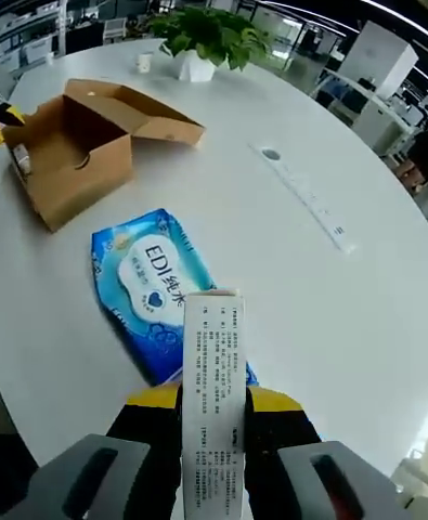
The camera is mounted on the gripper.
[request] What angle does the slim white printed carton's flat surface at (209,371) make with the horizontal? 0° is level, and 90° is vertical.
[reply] 9 deg
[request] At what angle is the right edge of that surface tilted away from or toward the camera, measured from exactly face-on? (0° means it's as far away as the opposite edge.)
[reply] 1 deg away
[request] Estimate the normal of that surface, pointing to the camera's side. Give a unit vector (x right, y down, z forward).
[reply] [0.04, -0.46, -0.89]
